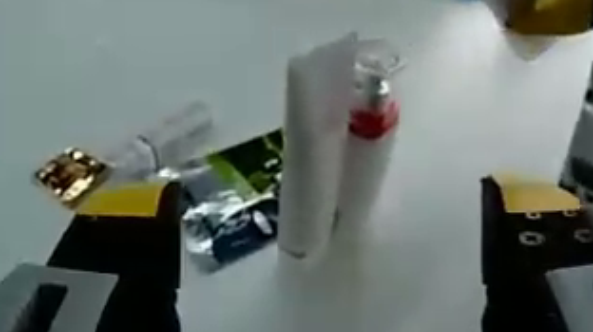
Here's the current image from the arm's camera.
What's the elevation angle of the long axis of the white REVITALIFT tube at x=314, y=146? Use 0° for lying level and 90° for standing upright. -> 87°
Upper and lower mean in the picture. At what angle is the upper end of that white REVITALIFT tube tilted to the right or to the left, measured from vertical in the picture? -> 6° to the right
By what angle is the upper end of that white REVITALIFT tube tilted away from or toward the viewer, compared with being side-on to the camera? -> 40° toward the viewer
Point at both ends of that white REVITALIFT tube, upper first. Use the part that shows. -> x=325, y=31 and x=302, y=259
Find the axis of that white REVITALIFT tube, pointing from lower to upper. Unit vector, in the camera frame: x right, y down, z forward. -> x=0.06, y=-0.77, z=-0.64
